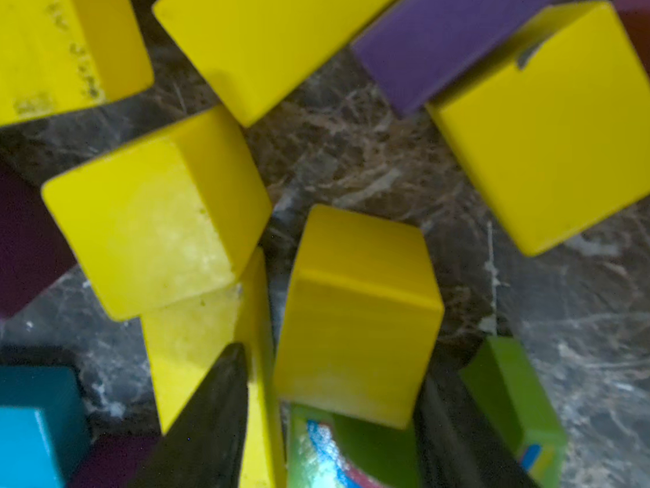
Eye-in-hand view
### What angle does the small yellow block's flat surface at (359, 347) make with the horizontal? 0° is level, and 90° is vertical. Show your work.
Normal (right, down, forward): (-0.09, 0.44, -0.90)
Up: (-0.09, 0.49, -0.87)
Result: 3°

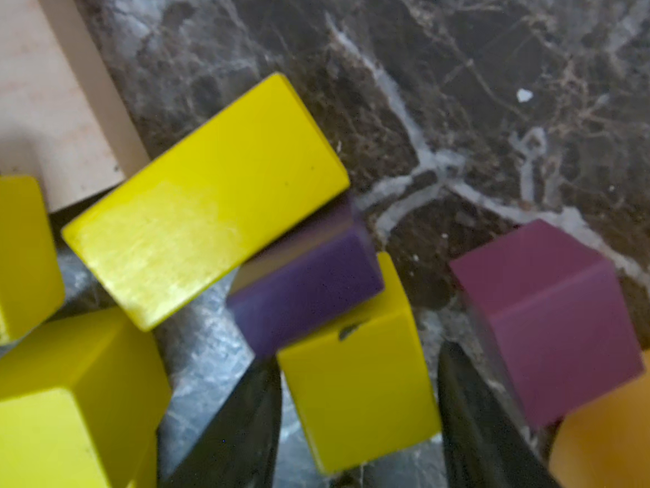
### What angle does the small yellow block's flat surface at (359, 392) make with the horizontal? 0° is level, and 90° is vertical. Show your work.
Normal (right, down, forward): (-0.02, 0.36, -0.93)
Up: (0.00, 0.38, -0.93)
Result: 2°

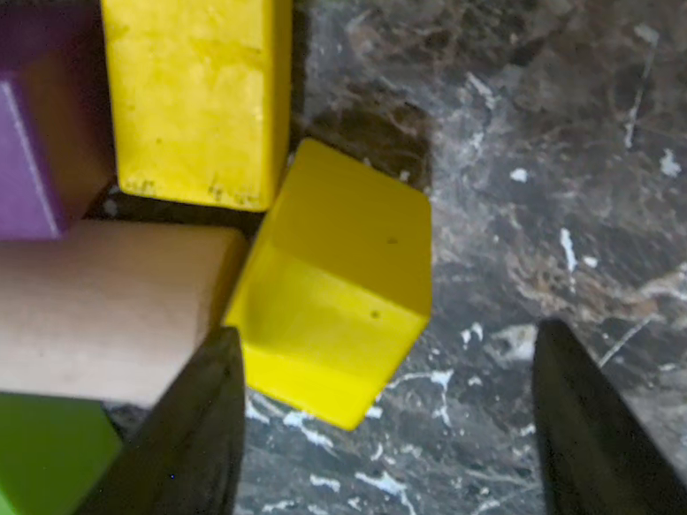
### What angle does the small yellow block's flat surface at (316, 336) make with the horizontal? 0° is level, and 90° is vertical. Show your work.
Normal (right, down, forward): (-0.12, 0.64, -0.76)
Up: (-0.13, 0.68, -0.73)
Result: 3°

